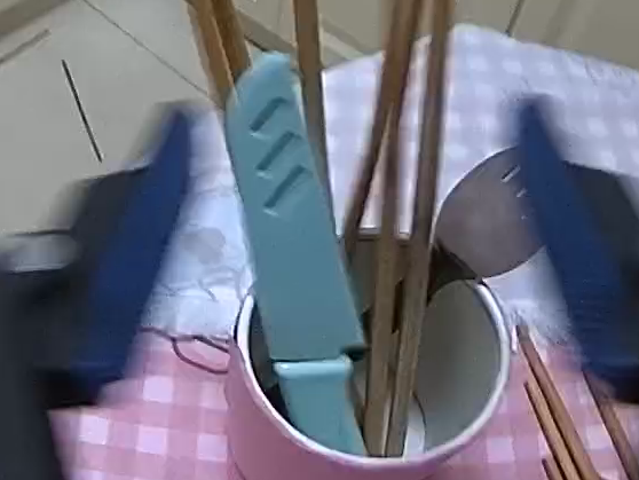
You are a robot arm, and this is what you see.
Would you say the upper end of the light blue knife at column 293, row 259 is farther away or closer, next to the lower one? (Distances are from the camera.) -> Closer.
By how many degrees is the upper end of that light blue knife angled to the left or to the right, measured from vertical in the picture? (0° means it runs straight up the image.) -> 11 degrees left.
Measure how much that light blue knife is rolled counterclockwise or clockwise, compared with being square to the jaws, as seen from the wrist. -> 8 degrees CCW.
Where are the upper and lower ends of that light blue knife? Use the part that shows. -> column 256, row 55 and column 336, row 459
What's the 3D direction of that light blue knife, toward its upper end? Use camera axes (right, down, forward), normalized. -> [-0.14, -0.86, -0.49]
